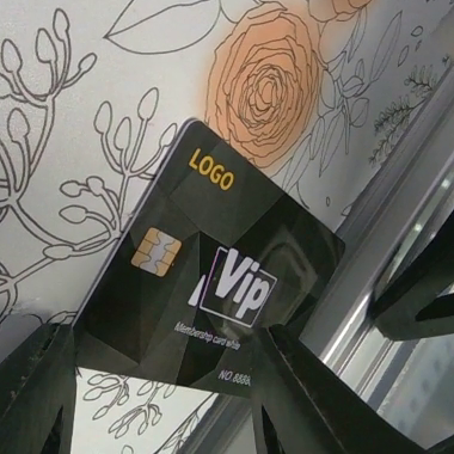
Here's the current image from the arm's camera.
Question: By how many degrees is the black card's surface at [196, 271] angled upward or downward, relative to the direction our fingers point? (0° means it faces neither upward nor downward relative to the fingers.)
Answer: up by 3 degrees

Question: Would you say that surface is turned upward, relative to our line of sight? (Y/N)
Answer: N

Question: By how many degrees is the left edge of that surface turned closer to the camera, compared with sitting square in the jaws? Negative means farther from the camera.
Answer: 39

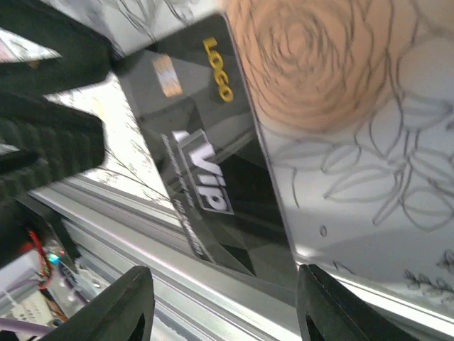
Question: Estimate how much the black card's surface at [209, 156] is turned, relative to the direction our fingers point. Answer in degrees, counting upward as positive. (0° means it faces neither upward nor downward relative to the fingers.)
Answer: -10

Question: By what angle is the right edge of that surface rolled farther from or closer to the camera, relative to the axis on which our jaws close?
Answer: closer by 38 degrees

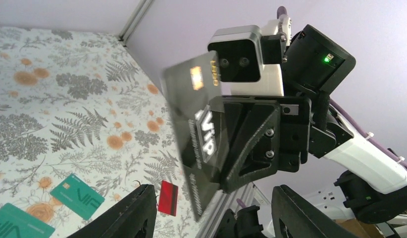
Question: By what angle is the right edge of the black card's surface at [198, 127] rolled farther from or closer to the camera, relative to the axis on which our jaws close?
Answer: farther by 65 degrees

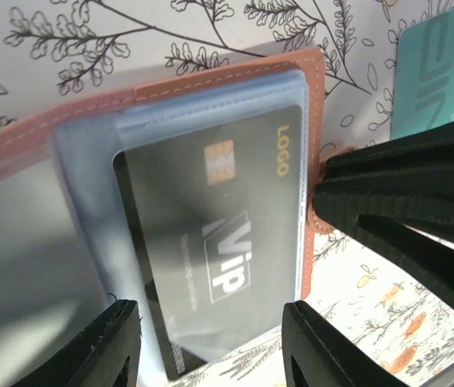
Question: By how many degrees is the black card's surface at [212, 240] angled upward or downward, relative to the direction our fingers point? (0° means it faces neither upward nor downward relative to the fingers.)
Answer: down by 1 degree

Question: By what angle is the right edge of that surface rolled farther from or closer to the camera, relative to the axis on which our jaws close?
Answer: farther by 26 degrees

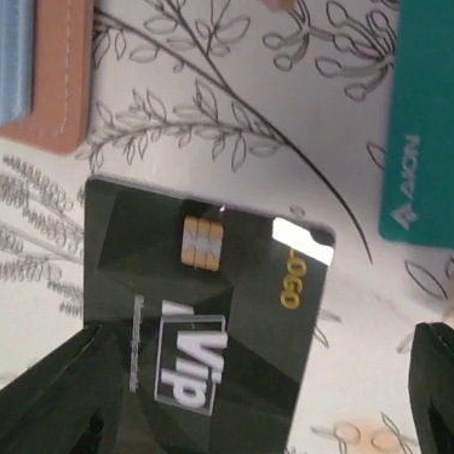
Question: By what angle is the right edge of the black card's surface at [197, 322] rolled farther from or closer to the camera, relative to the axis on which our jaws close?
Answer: closer by 10 degrees

